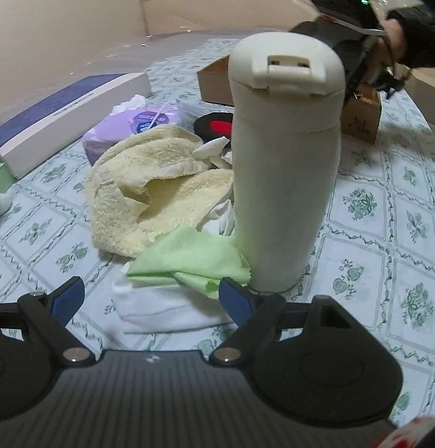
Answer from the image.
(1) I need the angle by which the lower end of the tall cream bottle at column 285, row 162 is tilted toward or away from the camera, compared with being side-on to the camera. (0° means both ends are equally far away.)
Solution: 42° away from the camera
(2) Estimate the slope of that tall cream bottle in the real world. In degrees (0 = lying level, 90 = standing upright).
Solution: 86°
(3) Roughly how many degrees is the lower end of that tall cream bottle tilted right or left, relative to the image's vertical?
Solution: 3° left
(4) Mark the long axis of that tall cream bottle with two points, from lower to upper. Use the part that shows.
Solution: column 266, row 292 and column 281, row 32
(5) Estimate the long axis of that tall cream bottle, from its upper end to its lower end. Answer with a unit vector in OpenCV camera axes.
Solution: (0.07, 0.70, 0.71)
